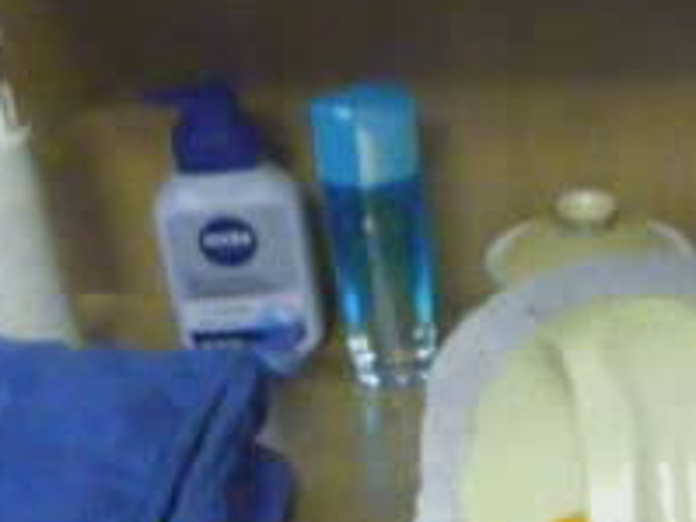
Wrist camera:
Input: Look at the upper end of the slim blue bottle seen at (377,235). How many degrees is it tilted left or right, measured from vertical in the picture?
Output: Left by 8°.
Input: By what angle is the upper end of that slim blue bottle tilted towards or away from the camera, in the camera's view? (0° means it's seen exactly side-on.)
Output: Towards the camera by 33°.
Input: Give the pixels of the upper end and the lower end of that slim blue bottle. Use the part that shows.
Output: (359,85) and (399,384)
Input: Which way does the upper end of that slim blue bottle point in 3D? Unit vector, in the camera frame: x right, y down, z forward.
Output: (-0.11, -0.82, -0.56)
